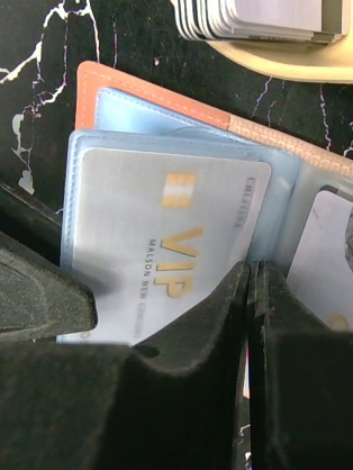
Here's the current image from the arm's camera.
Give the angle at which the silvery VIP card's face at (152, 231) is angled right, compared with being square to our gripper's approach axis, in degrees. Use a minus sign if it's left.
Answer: 31
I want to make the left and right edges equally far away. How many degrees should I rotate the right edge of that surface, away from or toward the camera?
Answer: turn it toward the camera by 23 degrees
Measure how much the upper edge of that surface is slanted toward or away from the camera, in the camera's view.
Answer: toward the camera by 34 degrees
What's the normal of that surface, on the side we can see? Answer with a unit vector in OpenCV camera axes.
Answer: [0.37, 0.53, -0.76]
